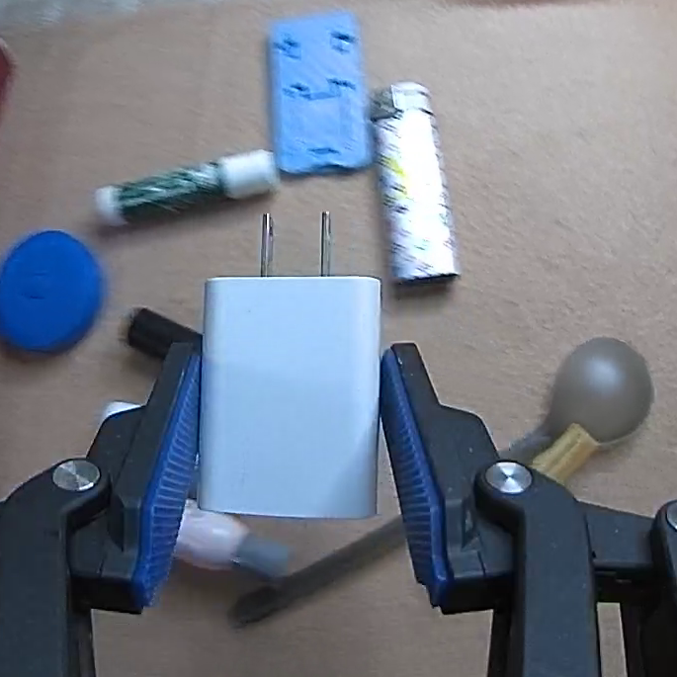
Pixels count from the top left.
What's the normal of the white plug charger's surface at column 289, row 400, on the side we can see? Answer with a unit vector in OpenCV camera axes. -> (-0.03, -0.09, -1.00)
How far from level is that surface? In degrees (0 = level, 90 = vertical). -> 9°
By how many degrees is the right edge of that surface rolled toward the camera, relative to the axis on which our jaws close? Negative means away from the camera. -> 6
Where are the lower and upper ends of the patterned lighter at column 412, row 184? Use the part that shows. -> column 427, row 285 and column 396, row 84
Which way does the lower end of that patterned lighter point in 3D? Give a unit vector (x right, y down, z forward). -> (0.07, 0.96, -0.26)
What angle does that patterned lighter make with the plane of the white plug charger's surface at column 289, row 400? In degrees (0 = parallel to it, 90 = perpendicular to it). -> 10°
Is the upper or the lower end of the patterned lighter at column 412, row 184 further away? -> upper
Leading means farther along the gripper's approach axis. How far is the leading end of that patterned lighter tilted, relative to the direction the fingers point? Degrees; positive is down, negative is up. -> -47
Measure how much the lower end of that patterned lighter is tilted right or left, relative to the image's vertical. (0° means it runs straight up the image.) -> 9° right
